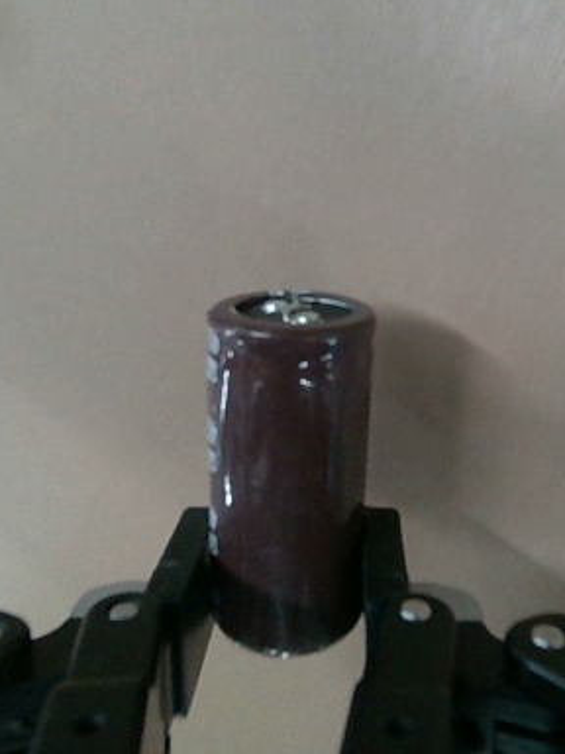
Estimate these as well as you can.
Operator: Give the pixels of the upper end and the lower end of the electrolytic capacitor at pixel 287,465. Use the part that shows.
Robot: 293,292 and 280,654
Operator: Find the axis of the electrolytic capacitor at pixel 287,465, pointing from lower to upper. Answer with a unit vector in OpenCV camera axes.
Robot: [0.03, -0.95, -0.30]
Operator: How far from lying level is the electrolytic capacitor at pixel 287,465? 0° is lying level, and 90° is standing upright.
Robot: 2°
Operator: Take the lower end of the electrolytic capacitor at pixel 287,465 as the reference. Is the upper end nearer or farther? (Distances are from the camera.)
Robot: nearer
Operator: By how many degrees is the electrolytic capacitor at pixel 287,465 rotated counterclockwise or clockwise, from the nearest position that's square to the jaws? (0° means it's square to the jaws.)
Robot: clockwise by 4°
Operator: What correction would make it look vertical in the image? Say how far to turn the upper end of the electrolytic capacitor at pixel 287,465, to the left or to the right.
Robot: turn it to the left by 2°
